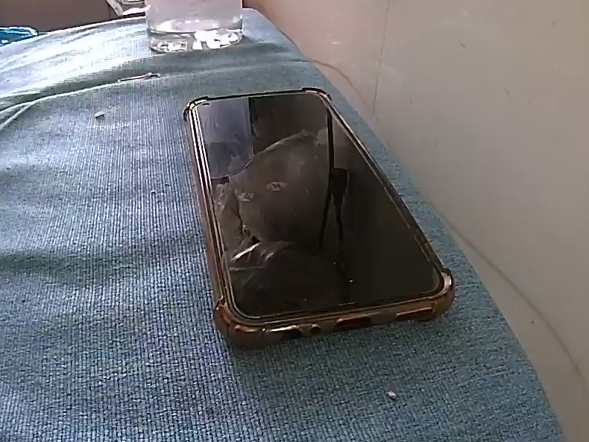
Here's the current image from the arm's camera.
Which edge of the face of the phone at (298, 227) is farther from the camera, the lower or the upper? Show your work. Normal (right, down, forward): (0.02, -0.76, -0.65)
Result: the upper edge
